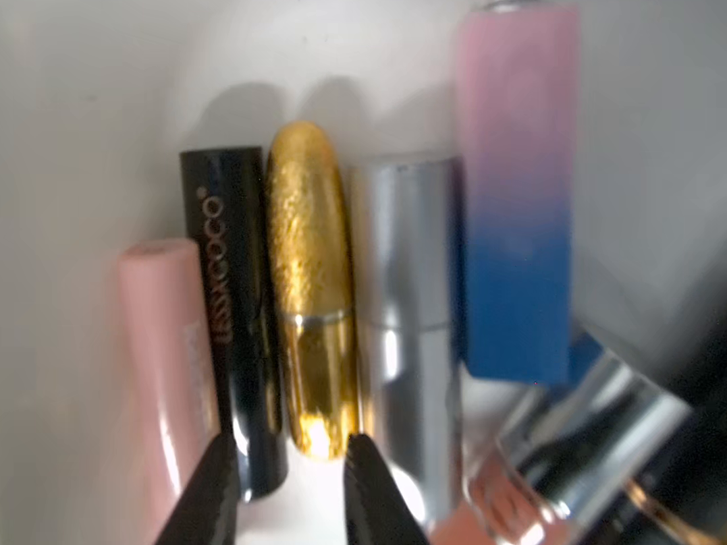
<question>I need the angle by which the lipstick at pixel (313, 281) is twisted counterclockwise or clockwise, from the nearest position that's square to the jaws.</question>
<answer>7° CCW.</answer>
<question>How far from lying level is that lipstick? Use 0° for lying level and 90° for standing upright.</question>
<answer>3°.</answer>
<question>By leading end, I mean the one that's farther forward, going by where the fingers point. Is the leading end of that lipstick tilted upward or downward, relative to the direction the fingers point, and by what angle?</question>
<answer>69° up.</answer>
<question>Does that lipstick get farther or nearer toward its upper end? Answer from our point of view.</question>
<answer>Nearer.</answer>
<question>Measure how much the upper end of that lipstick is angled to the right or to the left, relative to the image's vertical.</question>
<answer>6° left.</answer>
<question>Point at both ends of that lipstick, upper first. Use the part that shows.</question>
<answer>(297, 121) and (332, 458)</answer>
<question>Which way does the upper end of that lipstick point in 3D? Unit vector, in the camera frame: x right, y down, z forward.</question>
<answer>[-0.09, -0.97, -0.25]</answer>
